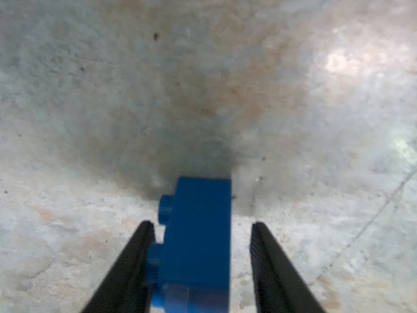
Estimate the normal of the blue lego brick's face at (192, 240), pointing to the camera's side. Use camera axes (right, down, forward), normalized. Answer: [0.04, -0.68, -0.73]
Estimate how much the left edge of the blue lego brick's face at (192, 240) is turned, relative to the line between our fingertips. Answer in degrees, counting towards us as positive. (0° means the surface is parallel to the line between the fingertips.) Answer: 1
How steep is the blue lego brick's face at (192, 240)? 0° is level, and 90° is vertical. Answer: 90°
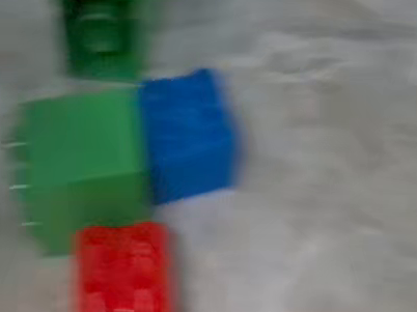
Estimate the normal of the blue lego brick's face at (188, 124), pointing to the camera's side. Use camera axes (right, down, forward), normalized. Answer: [0.10, -0.58, -0.81]
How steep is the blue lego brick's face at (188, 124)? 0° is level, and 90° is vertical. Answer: 9°
